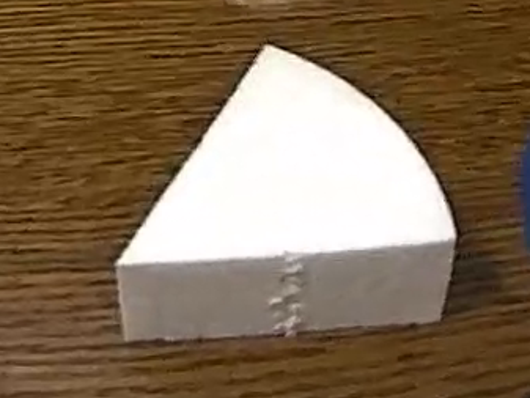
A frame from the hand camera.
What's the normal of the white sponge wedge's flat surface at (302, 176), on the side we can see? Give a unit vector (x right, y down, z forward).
x=0.00, y=-0.60, z=-0.80
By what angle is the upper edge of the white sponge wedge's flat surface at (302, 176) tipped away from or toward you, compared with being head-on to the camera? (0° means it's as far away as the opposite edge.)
38° away
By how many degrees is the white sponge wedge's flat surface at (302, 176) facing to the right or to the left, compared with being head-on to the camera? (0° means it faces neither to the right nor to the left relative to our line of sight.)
1° right
